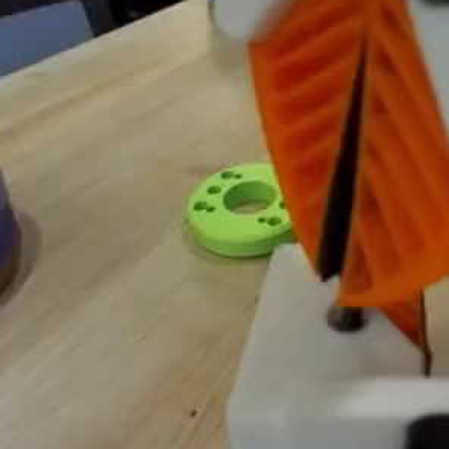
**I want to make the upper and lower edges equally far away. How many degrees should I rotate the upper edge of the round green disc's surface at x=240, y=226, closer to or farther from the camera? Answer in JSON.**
{"turn": "closer", "degrees": 48}

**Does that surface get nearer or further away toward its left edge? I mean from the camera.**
Further away.

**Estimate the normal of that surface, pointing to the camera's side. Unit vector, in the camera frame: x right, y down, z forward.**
(-0.18, -0.73, -0.65)

